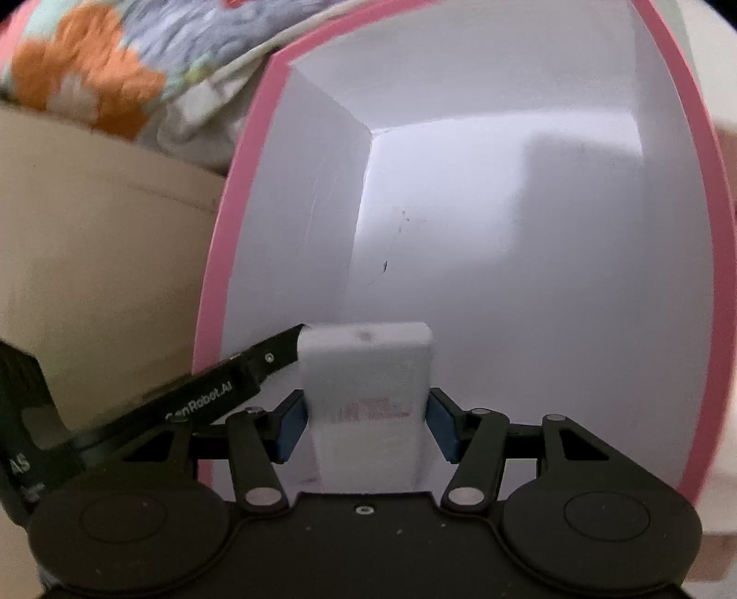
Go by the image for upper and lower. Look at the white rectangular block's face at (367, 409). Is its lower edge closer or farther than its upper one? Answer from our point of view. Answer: farther
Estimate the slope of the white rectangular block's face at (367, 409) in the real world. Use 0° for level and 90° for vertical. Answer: 36°
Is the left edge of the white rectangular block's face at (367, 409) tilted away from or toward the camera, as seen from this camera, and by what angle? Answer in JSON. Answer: {"direction": "toward", "degrees": 1}
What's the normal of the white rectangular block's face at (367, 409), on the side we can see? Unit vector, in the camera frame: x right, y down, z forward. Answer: (0.03, 0.13, -0.99)
